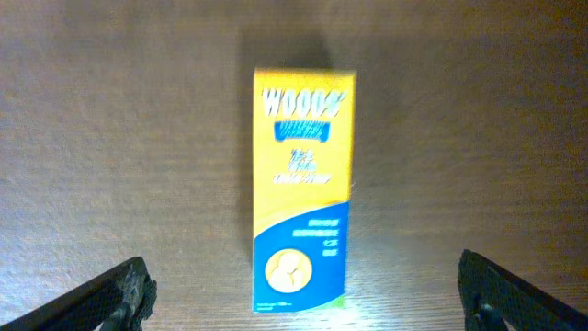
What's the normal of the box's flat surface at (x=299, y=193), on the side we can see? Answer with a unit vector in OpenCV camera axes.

(0.07, 0.11, -0.99)

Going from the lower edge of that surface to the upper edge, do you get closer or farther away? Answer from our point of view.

closer

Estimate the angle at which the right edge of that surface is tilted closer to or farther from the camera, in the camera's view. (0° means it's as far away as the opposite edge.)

farther from the camera by 5 deg

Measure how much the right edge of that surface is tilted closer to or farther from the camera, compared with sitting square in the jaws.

farther from the camera by 4 deg

